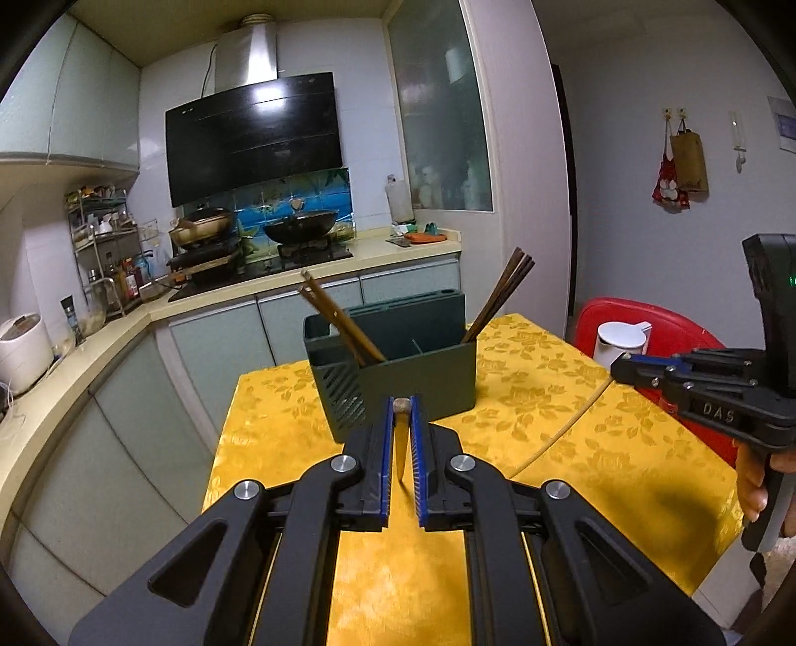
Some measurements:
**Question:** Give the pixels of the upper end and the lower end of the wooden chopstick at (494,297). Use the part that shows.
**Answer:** (520,248) and (465,344)

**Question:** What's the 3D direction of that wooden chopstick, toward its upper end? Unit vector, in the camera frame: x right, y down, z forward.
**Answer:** [0.36, -0.79, -0.49]

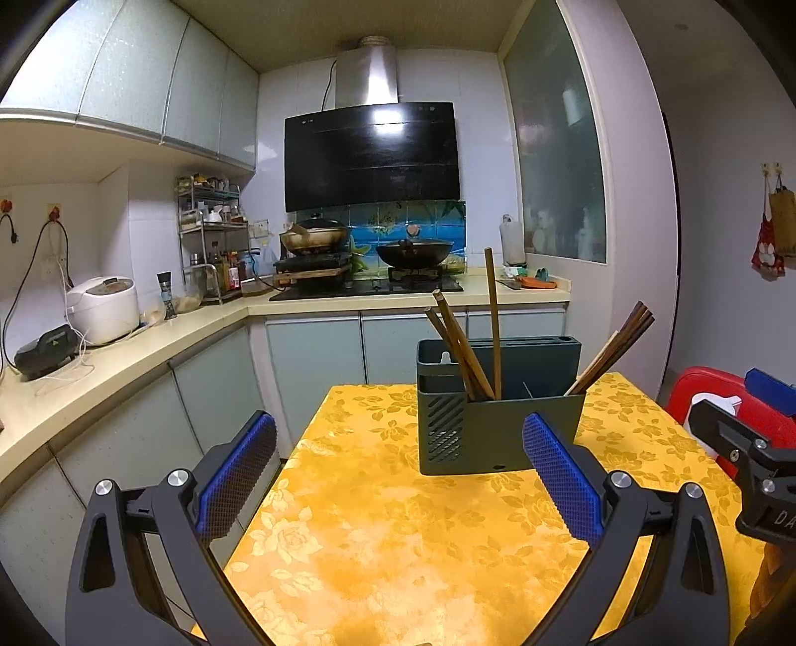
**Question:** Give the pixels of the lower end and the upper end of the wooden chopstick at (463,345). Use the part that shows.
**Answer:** (492,400) and (433,290)

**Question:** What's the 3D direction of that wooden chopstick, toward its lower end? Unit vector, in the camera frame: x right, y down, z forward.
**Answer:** [0.48, 0.69, 0.54]

